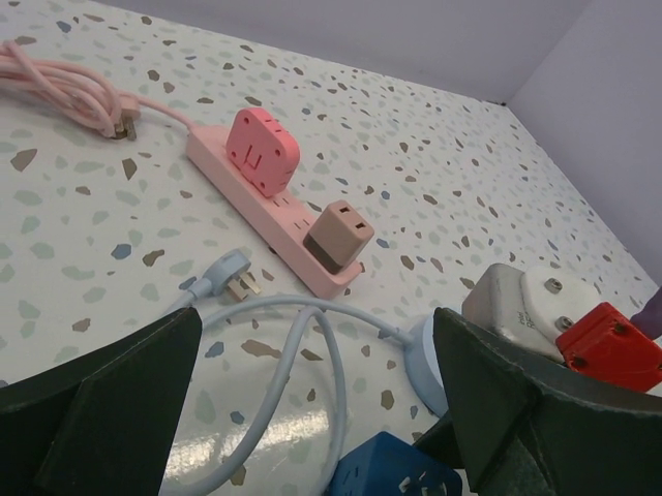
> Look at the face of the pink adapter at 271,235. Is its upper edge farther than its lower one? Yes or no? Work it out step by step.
Normal (right, down, forward): [-0.53, 0.26, -0.81]
Result: No
